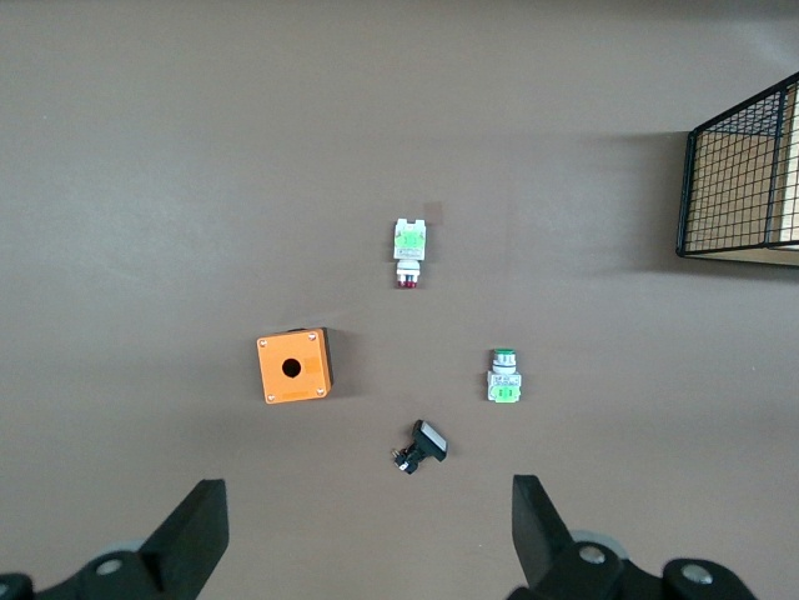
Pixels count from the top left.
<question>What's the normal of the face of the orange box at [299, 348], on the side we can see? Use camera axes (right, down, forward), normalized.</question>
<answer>[-0.04, 0.05, -1.00]</answer>
